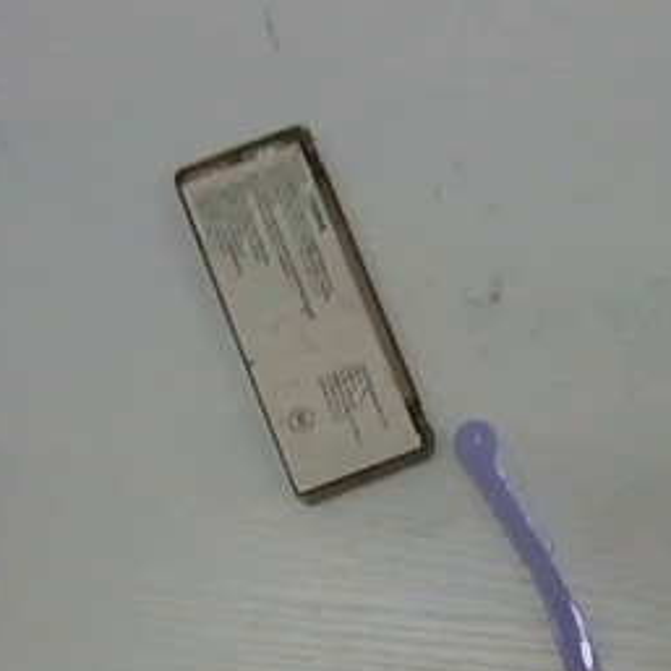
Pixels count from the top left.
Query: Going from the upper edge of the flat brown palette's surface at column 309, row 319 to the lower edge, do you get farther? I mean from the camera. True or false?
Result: false
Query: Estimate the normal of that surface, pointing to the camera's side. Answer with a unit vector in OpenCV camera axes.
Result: x=-0.13, y=-0.39, z=-0.91
